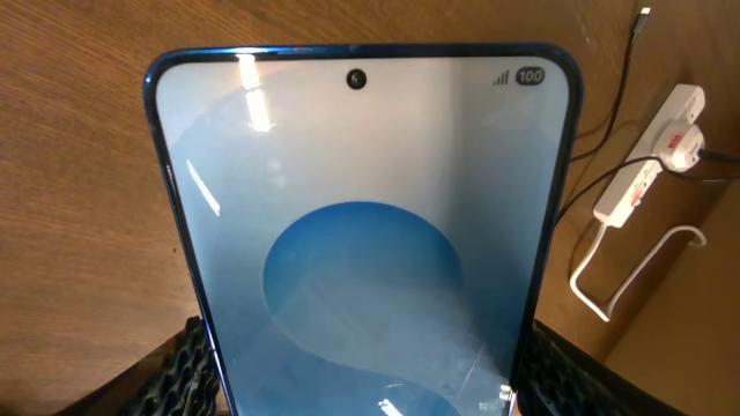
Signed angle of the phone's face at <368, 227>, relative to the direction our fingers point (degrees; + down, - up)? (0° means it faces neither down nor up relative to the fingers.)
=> -3
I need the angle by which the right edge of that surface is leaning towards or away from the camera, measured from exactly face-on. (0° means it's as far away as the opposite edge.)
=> towards the camera by 1°
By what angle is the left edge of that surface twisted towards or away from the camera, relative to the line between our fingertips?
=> away from the camera by 1°
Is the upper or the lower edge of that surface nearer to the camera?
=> the upper edge
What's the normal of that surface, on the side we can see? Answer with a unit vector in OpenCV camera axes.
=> x=-0.02, y=0.39, z=-0.92
